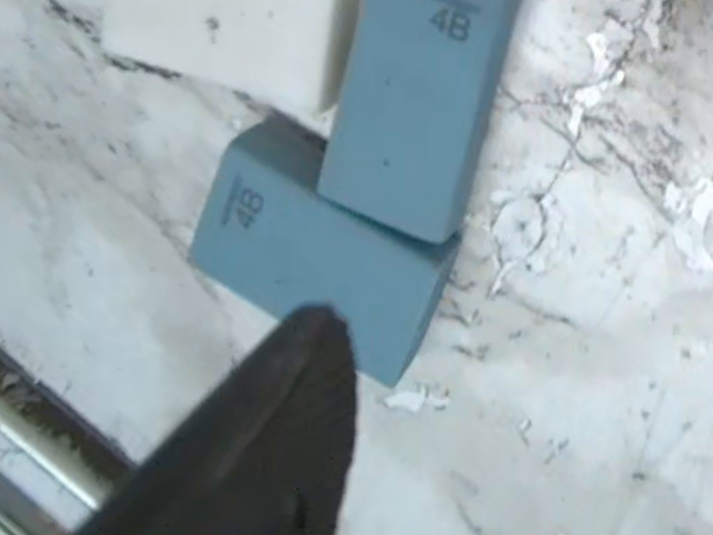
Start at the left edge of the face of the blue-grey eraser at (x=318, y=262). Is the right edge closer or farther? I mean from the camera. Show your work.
Normal (right, down, forward): (-0.47, 0.42, -0.78)
Result: Closer.
